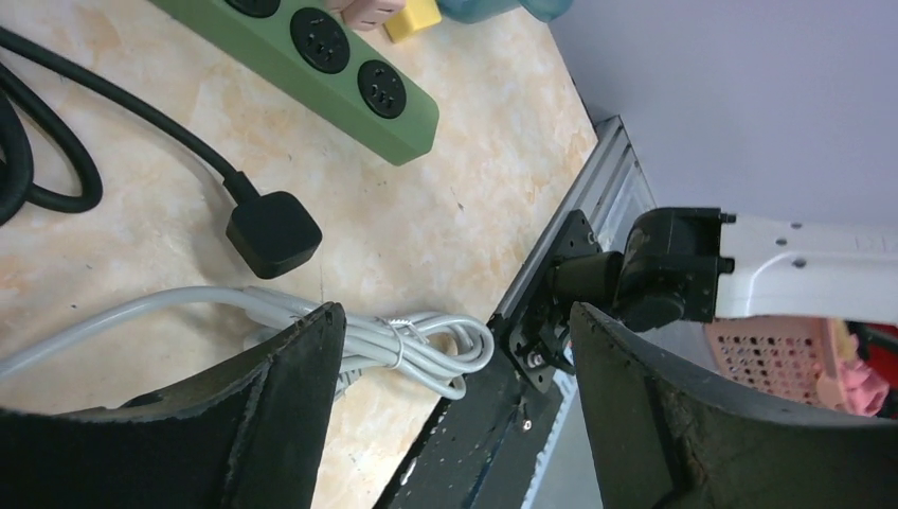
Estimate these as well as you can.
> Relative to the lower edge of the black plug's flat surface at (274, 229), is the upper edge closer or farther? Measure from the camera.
farther
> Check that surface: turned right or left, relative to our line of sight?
right
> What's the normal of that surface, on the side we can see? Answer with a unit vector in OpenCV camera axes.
[0.52, -0.40, -0.76]
